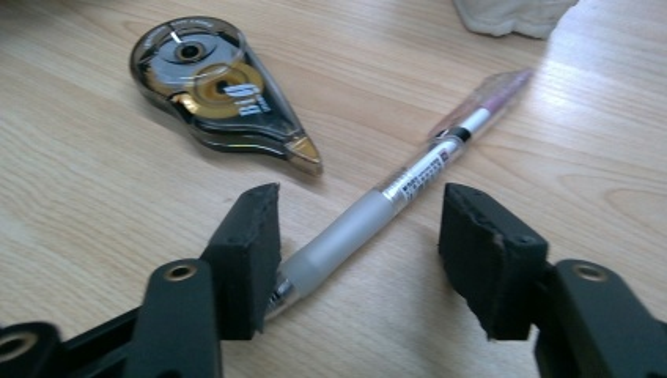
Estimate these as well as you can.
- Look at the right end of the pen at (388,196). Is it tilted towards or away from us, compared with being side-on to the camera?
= away
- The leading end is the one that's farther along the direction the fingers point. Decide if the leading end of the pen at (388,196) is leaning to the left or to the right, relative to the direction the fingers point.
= right
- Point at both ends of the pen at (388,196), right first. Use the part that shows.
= (526,67) and (264,312)
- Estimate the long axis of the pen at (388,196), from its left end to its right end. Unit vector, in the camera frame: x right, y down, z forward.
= (0.71, -0.59, 0.39)
